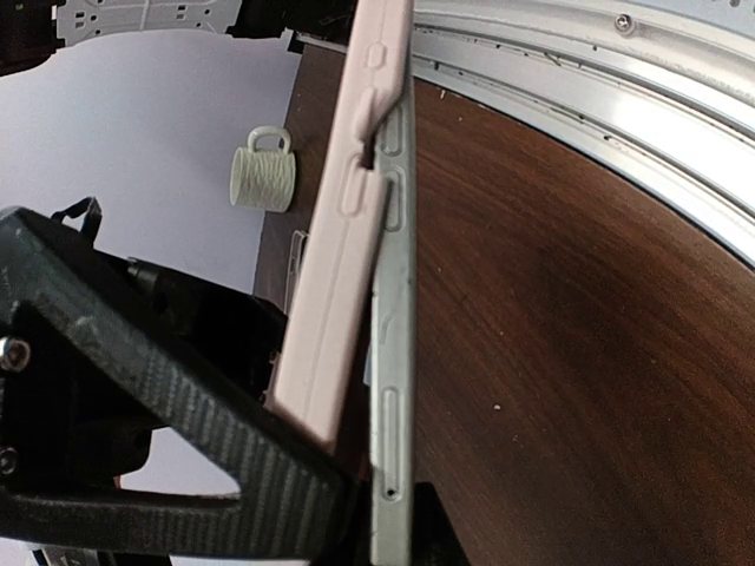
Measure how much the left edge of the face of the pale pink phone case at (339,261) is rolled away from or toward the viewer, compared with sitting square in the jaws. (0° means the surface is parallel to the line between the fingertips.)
5° away.

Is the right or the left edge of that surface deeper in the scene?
Left.

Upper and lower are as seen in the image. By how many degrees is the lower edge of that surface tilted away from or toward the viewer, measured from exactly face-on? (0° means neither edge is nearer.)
13° toward.

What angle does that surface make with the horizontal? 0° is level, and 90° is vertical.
53°.

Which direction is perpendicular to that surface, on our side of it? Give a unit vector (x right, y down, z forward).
x=-0.13, y=-0.16, z=-0.98

